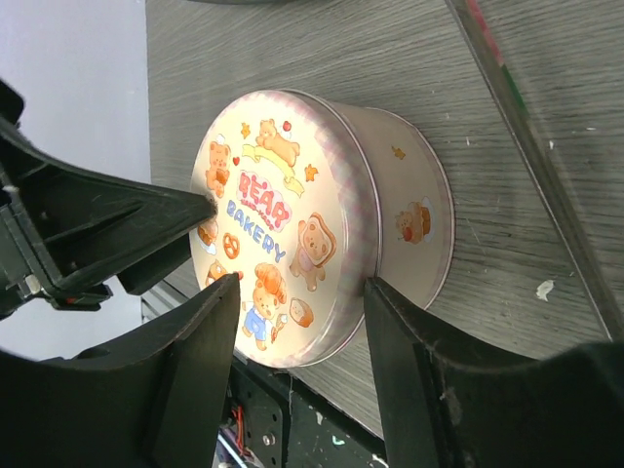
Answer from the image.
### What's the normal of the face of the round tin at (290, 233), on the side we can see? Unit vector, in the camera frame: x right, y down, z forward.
x=-0.71, y=0.06, z=-0.70

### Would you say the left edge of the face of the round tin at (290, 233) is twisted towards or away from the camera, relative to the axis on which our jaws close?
Away from the camera.

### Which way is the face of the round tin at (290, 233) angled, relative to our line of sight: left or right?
Left.

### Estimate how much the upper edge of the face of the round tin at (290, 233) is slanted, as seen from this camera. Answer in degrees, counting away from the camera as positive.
-5

